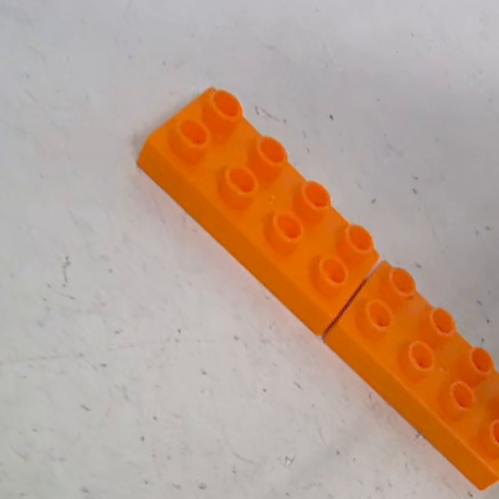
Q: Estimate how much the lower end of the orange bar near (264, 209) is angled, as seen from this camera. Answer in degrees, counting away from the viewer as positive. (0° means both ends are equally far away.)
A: -7
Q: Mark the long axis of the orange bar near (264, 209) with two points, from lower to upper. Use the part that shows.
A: (350, 302) and (170, 108)
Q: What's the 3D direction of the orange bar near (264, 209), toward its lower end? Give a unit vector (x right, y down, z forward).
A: x=0.72, y=0.69, z=-0.11
